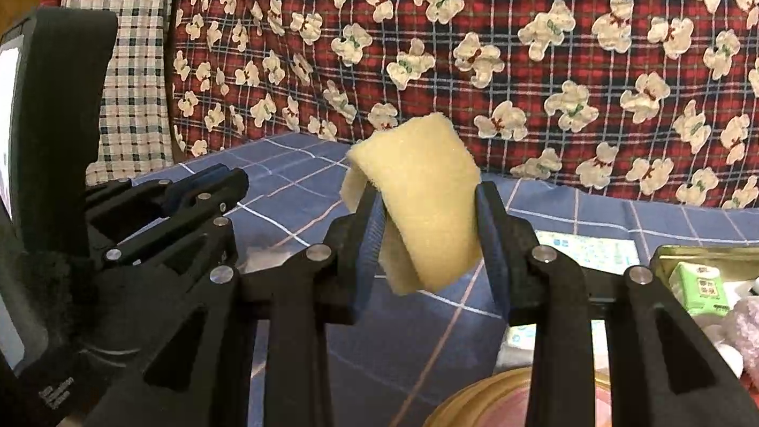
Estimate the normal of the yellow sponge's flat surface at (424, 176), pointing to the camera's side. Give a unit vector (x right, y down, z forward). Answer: x=0.13, y=-0.20, z=-0.97
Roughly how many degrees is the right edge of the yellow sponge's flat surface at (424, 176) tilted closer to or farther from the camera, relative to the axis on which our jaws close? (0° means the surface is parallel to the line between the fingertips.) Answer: farther from the camera by 15°
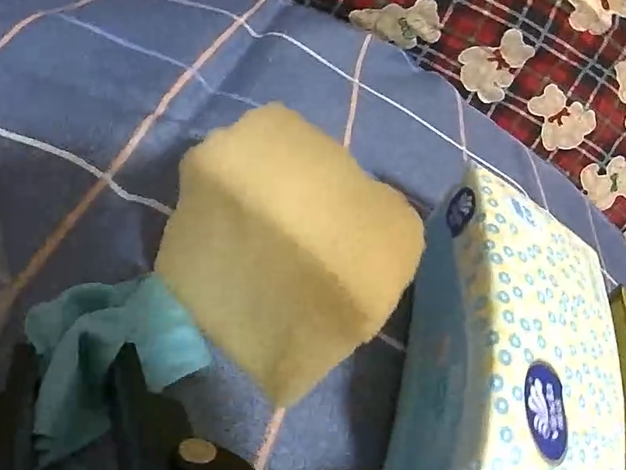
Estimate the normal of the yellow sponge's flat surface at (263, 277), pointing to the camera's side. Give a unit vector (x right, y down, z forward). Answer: x=-0.41, y=0.44, z=-0.80
